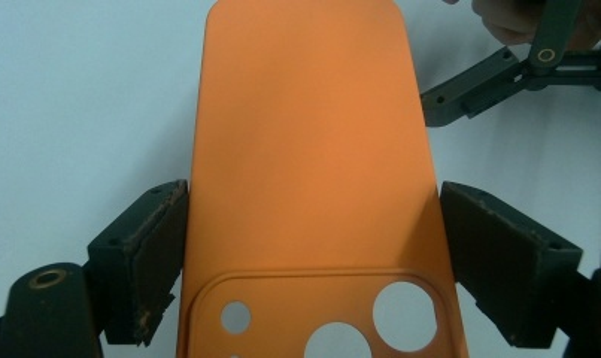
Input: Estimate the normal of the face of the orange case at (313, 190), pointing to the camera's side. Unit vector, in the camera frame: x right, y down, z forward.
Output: (0.06, -0.38, -0.92)
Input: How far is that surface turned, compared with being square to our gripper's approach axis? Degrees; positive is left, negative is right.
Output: -1
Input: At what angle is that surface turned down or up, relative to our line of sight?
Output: 20° up.
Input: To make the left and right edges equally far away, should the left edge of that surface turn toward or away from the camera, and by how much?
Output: Turn it 6° away from the camera.
